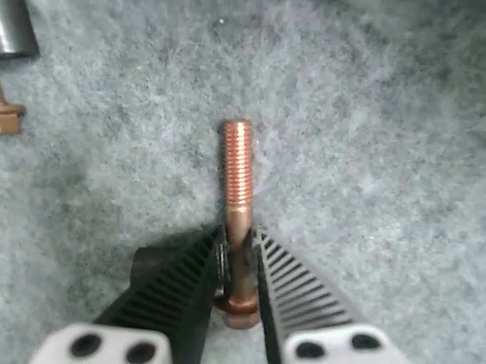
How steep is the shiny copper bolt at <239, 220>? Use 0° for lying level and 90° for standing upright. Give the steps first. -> Ends: upper <236, 119>; lower <242, 328>
Axis, lower to upper (right, down, forward): [-0.03, -0.97, -0.23]
Up: [-0.14, 0.34, -0.93]
Result: 6 degrees
